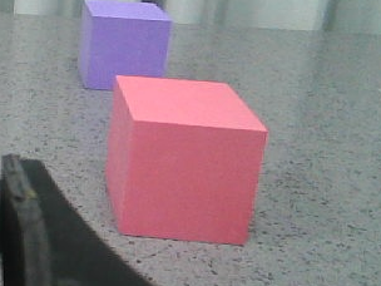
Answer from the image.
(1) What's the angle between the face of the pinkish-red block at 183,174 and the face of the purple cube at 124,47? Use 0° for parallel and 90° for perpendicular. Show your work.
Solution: Normal (right, down, forward): x=0.19, y=0.44, z=-0.88
Other normal: x=0.26, y=0.45, z=-0.85
Result: 4 degrees
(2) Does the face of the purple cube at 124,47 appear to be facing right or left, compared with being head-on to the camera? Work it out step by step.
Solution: Normal (right, down, forward): x=0.26, y=0.45, z=-0.85
Result: Right
